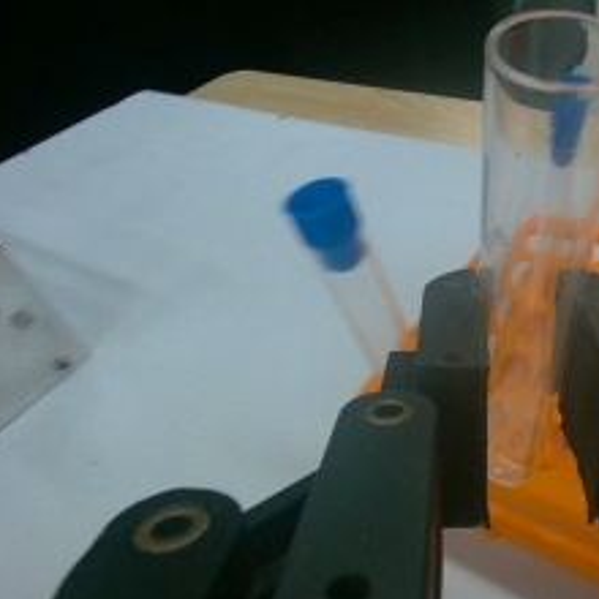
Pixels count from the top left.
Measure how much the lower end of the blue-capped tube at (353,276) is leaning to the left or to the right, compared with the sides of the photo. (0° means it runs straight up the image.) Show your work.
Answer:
Ends: lower (398,363); upper (307,184)
Result: to the right by 27°
